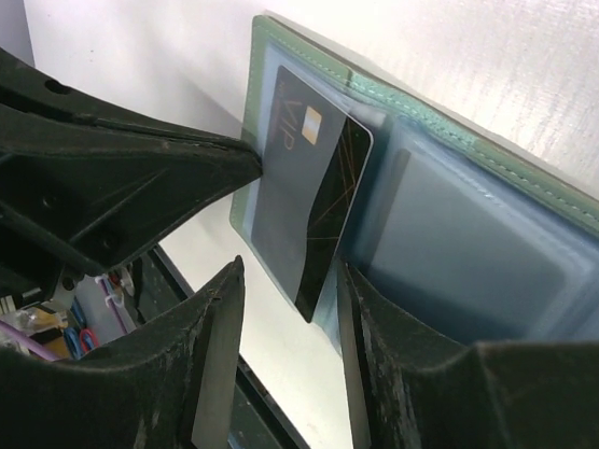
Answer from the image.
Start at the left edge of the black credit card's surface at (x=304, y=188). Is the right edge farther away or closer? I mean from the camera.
Closer
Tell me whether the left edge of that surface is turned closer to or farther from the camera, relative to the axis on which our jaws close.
Farther from the camera
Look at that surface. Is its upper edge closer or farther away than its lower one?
Closer
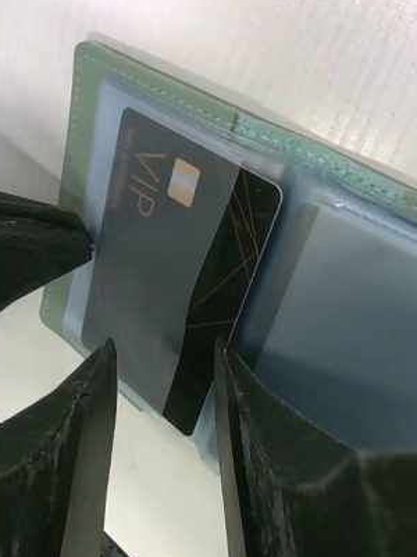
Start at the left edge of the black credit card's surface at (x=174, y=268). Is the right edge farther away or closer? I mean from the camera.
Closer
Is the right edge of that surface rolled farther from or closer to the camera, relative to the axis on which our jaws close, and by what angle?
39 degrees closer to the camera
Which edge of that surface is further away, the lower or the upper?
The lower edge
